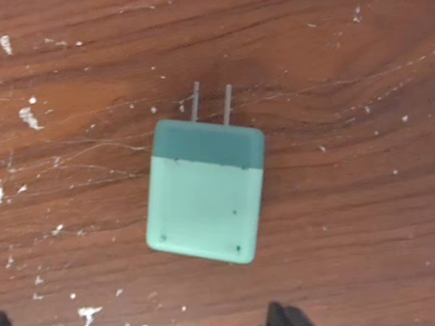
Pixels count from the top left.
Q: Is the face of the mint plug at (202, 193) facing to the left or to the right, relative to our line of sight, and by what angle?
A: 2° left.
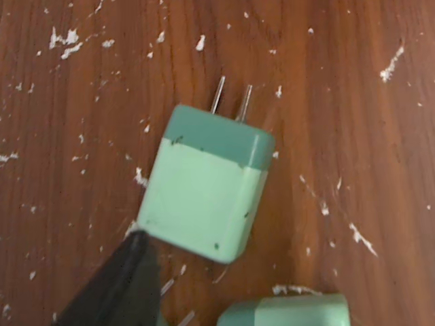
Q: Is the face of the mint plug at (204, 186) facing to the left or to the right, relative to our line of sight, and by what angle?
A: 15° left.
